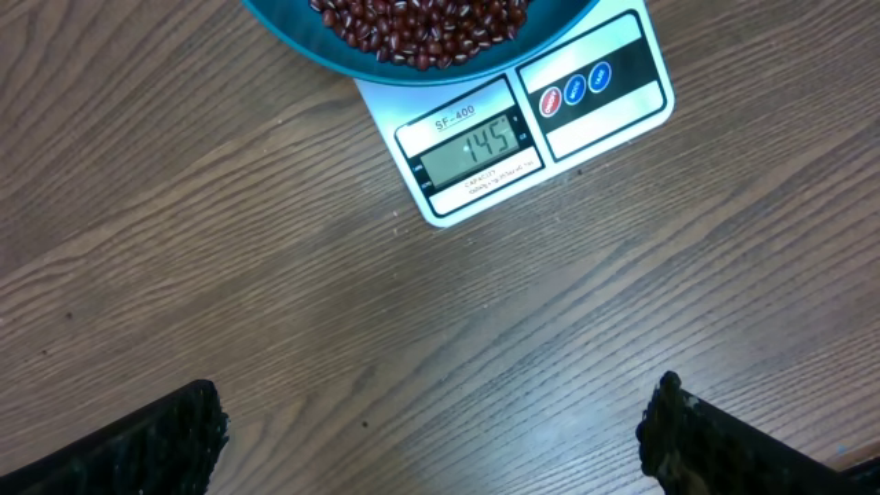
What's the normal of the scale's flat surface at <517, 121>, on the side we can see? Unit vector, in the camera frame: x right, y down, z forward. [0.00, 0.27, -0.96]
